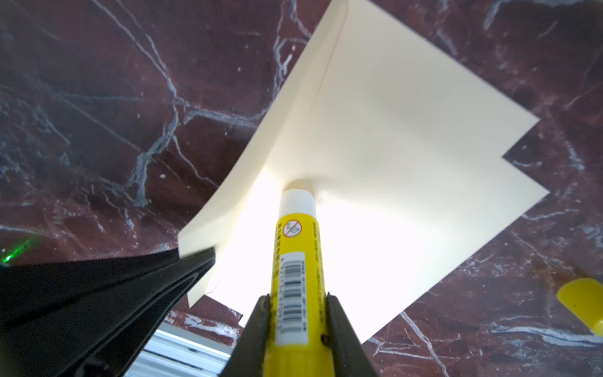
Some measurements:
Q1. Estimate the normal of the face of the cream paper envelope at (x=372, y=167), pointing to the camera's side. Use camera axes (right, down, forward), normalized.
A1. [-0.04, 0.46, -0.89]

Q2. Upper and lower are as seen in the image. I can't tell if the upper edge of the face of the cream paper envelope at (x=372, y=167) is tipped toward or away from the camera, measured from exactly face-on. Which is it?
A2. toward the camera

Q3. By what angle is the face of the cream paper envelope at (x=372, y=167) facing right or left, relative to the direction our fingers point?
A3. left by 3°

